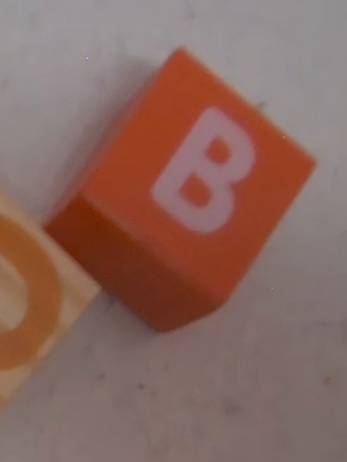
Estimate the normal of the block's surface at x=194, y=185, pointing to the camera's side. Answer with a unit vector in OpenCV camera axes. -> (0.54, -0.35, -0.76)
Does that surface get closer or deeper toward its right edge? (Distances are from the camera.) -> deeper
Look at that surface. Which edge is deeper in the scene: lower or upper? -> upper
